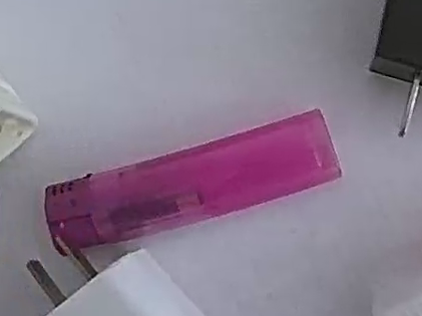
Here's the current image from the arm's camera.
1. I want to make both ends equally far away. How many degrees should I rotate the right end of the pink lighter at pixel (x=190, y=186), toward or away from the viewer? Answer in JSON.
{"turn": "away", "degrees": 12}
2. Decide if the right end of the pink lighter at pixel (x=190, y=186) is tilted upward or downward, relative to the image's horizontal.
up
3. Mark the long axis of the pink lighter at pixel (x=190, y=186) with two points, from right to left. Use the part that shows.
(x=332, y=143) and (x=47, y=222)
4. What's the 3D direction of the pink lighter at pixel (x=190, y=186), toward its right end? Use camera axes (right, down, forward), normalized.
x=0.95, y=-0.28, z=-0.15
